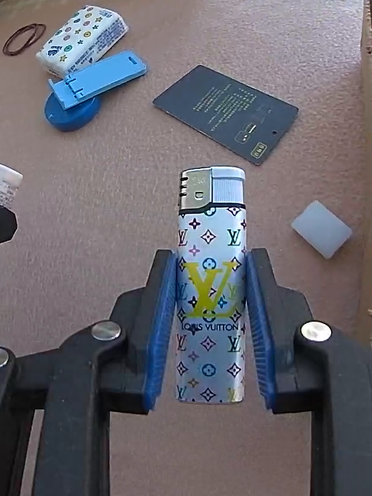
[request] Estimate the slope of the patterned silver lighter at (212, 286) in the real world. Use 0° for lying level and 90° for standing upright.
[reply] 10 degrees
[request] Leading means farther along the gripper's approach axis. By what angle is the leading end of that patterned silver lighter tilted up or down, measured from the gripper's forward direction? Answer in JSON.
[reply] {"direction": "up", "degrees": 56}
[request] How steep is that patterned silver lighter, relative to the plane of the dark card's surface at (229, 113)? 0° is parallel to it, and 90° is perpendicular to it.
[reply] 10 degrees
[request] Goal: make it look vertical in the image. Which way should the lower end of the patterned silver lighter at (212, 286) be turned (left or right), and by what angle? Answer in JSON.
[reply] {"turn": "right", "degrees": 1}
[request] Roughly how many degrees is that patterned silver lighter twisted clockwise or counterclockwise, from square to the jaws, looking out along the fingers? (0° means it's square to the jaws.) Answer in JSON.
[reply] {"direction": "clockwise", "degrees": 1}
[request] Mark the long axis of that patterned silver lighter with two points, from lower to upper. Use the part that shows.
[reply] (211, 404) and (213, 166)
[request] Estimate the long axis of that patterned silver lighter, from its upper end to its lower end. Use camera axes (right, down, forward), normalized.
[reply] [-0.03, 0.99, -0.10]
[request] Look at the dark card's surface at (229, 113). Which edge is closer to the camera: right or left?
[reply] the right edge
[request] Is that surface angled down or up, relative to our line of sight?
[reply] up
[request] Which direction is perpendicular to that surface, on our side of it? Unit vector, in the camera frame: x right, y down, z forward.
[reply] [-0.28, -0.28, -0.92]
